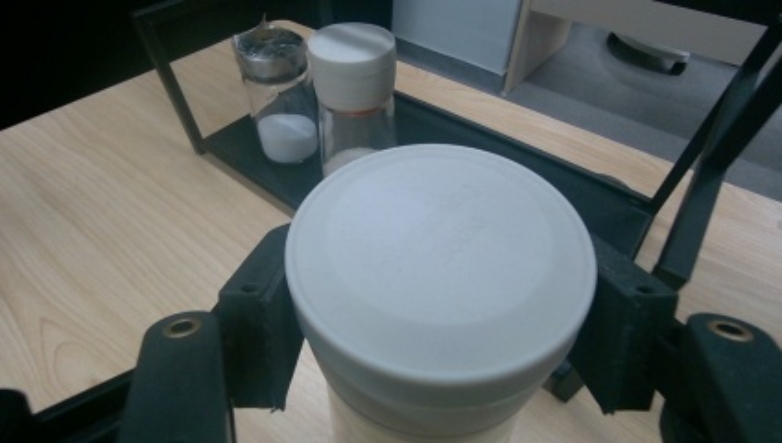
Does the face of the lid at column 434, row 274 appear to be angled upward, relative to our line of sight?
Yes
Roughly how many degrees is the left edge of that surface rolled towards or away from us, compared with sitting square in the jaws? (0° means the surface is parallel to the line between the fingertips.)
Away by 1 degree
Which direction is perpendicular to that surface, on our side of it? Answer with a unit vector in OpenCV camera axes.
[0.00, -0.68, -0.74]
